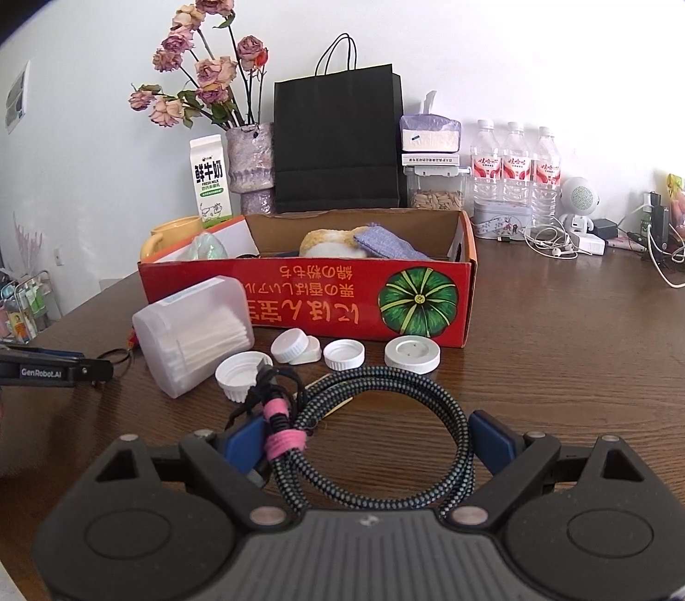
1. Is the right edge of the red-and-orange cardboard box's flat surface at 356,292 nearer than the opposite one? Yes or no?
Yes.
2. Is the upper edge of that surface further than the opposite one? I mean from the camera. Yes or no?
No.
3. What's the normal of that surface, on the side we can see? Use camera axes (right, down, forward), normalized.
[-0.28, 0.45, -0.85]
